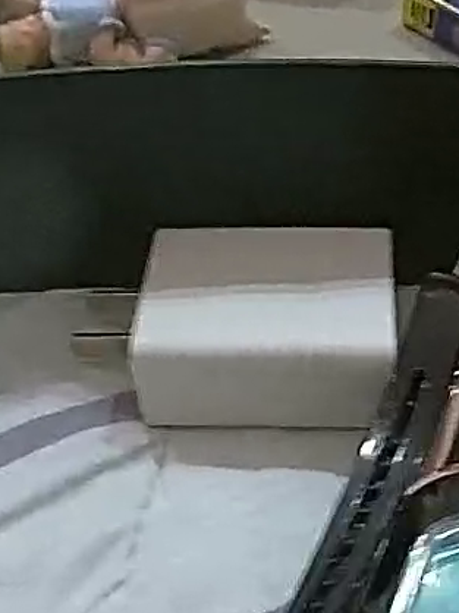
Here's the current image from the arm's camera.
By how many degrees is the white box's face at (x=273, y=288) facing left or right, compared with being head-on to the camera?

3 degrees left.

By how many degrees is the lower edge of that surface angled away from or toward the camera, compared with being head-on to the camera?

47 degrees toward.

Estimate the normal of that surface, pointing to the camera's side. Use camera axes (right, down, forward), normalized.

(-0.07, -0.71, -0.70)

